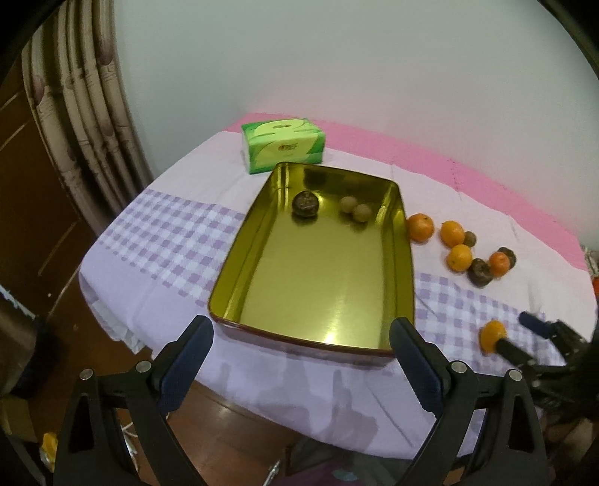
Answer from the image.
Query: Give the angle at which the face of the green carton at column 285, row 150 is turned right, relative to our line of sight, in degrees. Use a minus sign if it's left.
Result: 18
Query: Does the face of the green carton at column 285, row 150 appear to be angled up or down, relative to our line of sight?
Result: Down
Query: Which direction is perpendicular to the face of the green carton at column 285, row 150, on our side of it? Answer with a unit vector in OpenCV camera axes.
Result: [0.33, 0.69, -0.64]
